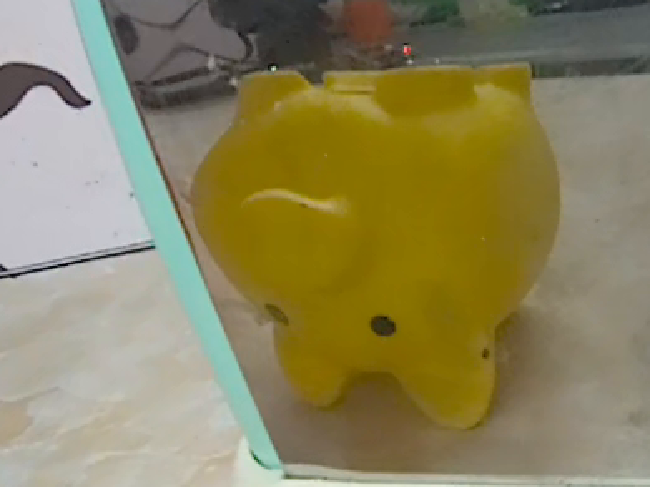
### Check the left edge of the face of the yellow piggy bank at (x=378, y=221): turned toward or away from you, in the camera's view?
Away from me.

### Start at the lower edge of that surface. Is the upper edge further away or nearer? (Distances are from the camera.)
Nearer.

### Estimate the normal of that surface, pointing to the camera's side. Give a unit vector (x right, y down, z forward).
(-0.39, 0.46, -0.80)

